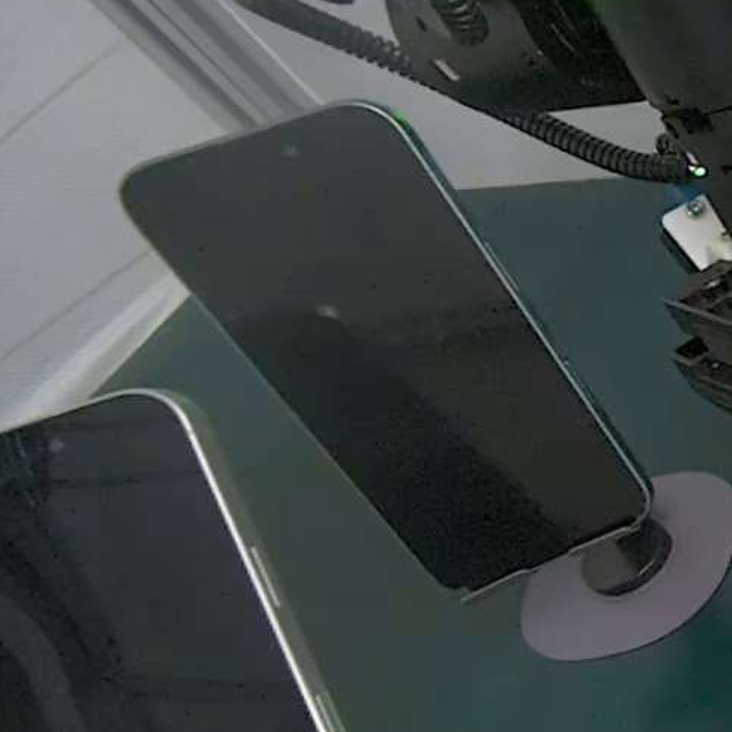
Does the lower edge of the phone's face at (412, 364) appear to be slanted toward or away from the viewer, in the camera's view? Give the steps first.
Normal (right, down, forward): [-0.28, 0.24, -0.93]
Result: Away
